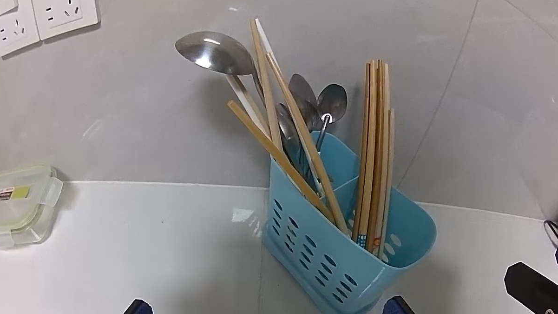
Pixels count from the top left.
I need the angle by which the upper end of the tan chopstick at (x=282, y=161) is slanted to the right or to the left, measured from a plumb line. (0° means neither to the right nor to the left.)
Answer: 38° to the left
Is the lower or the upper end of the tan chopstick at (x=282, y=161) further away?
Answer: The lower end
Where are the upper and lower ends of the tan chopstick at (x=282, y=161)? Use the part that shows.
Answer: (x=229, y=101) and (x=333, y=222)
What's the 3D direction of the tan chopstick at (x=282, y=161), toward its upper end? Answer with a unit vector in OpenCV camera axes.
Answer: [-0.54, -0.63, -0.56]
